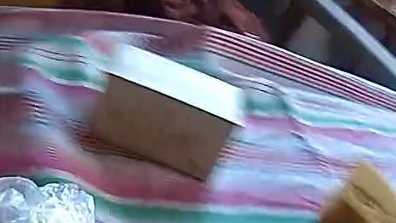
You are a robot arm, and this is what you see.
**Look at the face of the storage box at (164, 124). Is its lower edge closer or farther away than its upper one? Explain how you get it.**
Normal (right, down, forward): [-0.07, 0.46, -0.89]
Result: farther away

